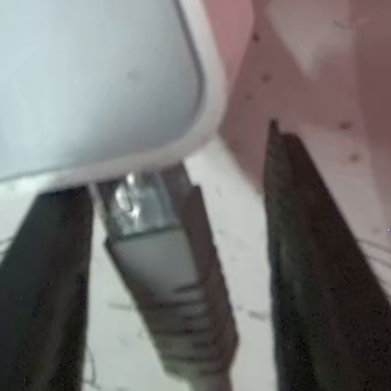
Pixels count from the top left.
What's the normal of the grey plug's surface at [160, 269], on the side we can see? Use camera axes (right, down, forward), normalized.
(-0.15, 0.61, -0.78)
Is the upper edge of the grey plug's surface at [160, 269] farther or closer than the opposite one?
closer
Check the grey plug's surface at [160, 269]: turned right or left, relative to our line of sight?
left
